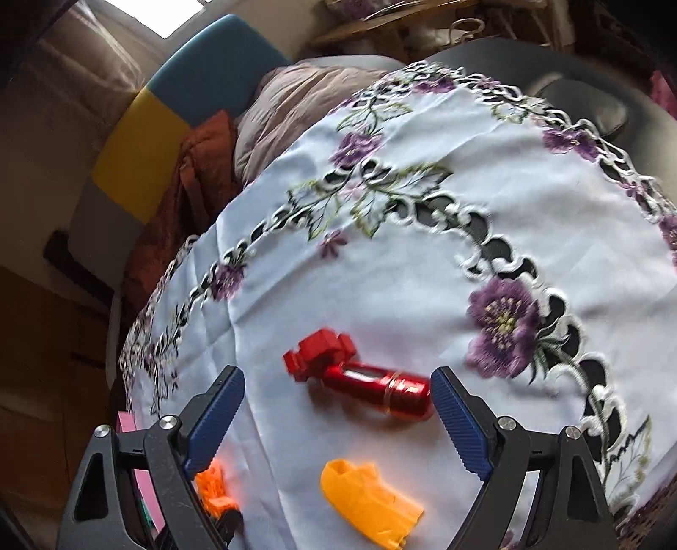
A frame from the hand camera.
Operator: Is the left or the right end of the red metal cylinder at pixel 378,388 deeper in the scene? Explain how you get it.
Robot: Ends: right 435,403; left 321,370
Axis, left to right (right, down, forward): [0.79, 0.03, -0.62]
Result: the left end
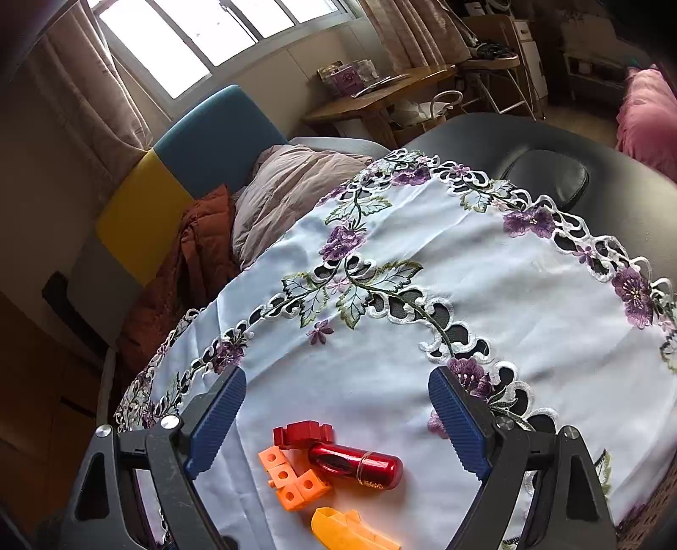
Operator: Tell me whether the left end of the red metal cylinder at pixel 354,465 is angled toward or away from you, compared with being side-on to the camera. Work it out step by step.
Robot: Ends: left 308,449; right 401,478
Axis, right to left (right, down, forward): [-0.83, 0.08, 0.56]
Result: away from me
